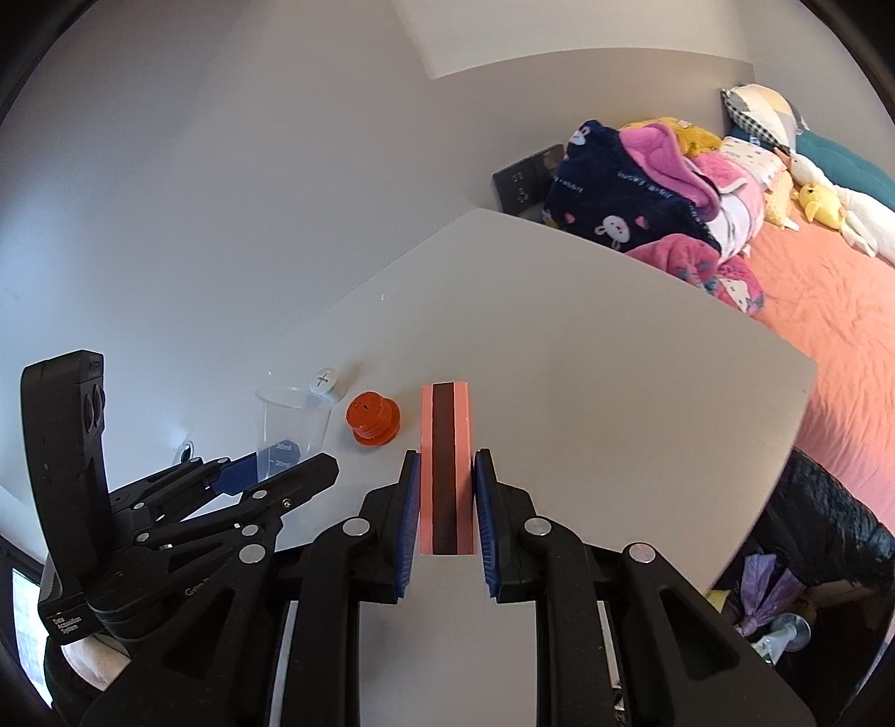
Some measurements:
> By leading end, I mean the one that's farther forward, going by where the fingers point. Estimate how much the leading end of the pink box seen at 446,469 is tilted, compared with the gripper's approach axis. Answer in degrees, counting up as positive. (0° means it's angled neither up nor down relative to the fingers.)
43
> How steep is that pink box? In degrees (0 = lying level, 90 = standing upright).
6 degrees.
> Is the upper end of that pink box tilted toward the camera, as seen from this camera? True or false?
False.
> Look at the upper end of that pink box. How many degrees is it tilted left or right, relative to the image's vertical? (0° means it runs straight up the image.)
Left by 1 degree.
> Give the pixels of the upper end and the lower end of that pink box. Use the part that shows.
445,382 and 447,555
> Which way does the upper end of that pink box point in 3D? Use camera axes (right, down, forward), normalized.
[-0.01, -0.82, 0.57]
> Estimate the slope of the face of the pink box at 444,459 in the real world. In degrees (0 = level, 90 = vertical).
11 degrees.
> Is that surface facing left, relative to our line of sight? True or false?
True.
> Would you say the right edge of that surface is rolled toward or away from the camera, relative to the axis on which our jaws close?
Toward.
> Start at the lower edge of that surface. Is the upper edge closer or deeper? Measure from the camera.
Deeper.
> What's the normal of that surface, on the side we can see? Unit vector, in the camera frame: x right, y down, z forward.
[-0.18, -0.56, -0.81]
